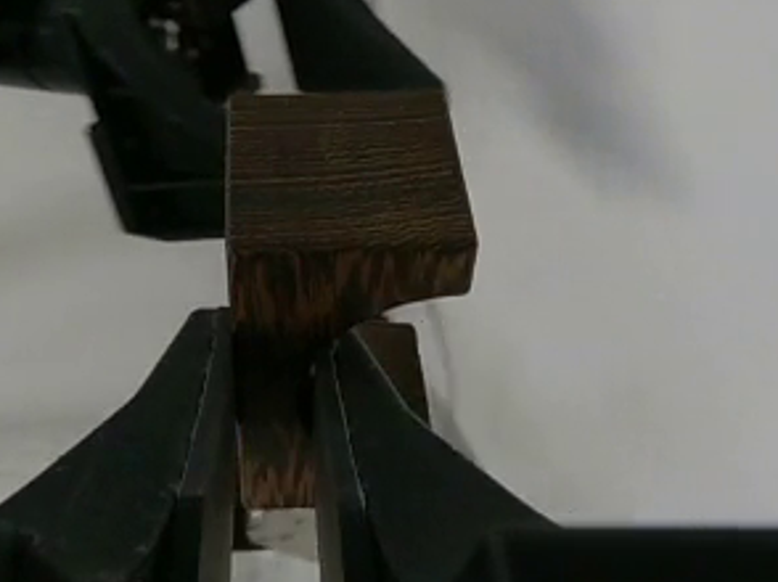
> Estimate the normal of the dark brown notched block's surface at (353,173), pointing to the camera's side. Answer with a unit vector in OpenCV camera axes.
(0.02, -0.64, -0.77)
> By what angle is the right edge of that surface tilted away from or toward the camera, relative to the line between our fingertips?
Toward by 3°
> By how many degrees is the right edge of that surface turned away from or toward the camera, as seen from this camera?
0°
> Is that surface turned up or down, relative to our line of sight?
Up
